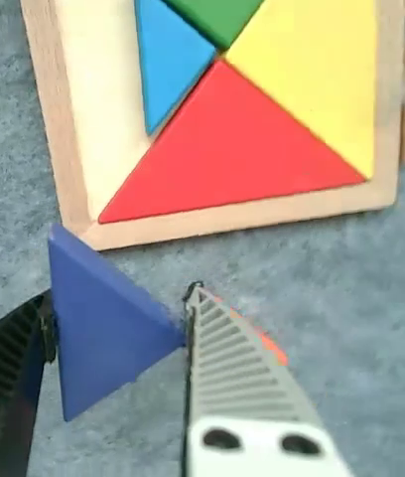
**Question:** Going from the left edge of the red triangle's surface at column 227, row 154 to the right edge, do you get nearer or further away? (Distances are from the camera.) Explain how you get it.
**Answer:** Normal (right, down, forward): x=0.21, y=0.30, z=-0.93
Result: Further away.

